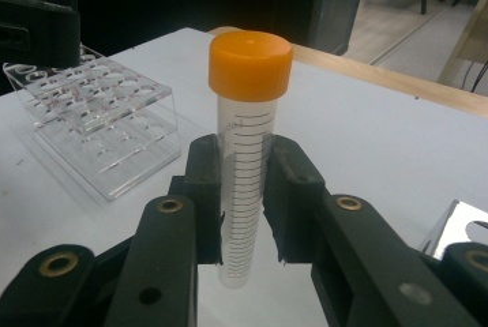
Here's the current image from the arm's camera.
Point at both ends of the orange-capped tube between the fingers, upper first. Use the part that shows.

(251,31) and (235,288)

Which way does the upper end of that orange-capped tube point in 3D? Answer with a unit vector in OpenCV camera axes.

(0.05, -0.75, -0.66)

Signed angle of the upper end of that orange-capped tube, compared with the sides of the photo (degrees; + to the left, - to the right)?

-4

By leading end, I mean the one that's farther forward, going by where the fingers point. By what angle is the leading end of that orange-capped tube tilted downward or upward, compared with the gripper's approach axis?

67° down

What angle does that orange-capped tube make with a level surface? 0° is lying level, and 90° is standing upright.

88°

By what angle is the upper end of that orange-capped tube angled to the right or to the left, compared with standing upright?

1° right

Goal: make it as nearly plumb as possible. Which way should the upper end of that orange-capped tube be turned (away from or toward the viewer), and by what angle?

turn it 2° toward the viewer

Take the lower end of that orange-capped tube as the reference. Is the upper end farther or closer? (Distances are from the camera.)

closer

